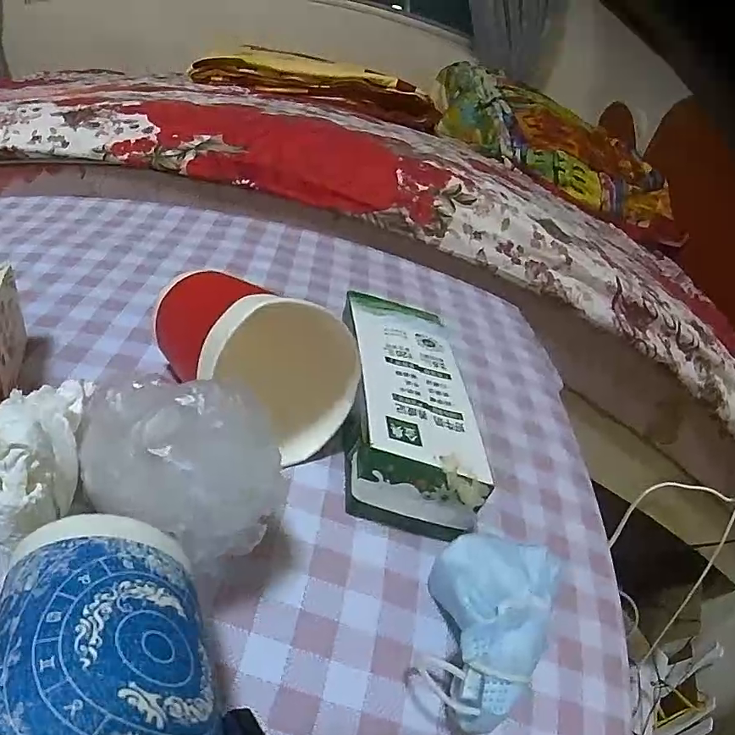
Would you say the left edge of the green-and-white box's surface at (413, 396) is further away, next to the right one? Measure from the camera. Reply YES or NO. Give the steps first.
Normal (right, down, forward): (0.29, -0.80, -0.53)
Result: NO
